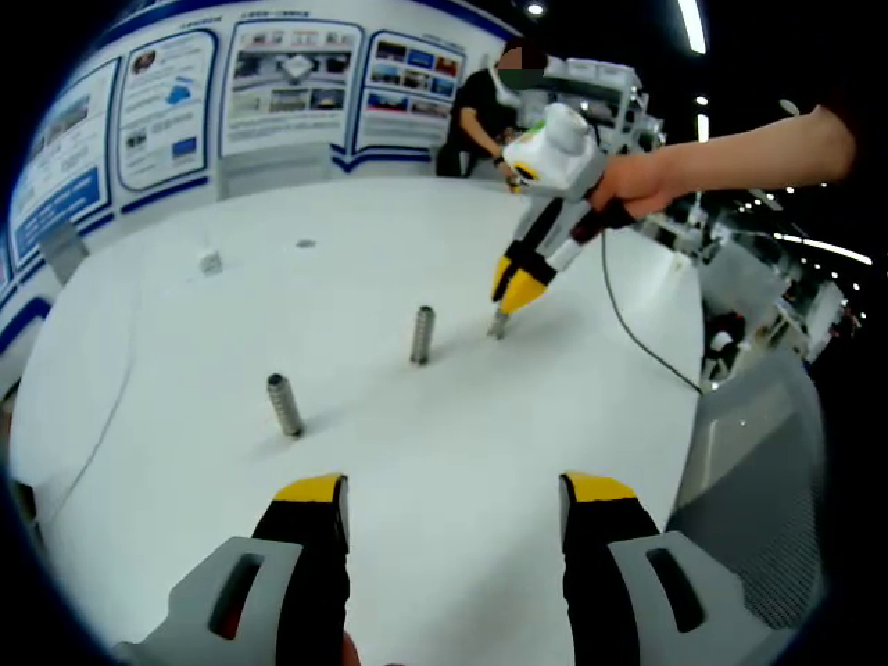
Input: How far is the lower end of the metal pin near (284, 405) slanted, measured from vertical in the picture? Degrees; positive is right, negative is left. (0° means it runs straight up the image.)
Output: 20
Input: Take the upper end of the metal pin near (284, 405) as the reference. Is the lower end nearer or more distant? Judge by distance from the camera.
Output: more distant
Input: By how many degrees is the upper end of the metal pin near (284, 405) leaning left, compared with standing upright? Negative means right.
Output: -1
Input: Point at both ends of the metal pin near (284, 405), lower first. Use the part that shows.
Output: (296, 436) and (274, 373)
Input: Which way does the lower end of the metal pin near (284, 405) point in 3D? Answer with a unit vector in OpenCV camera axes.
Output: x=-0.15, y=0.80, z=0.59
